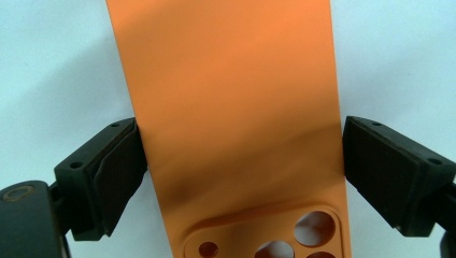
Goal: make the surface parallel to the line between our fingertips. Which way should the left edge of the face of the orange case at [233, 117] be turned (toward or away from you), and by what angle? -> Turn it away from me by 3 degrees.
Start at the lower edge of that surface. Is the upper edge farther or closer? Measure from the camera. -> Closer.
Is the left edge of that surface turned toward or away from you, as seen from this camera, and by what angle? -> Toward by 4 degrees.
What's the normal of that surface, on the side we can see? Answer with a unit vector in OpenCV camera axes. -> x=0.04, y=0.20, z=-0.98
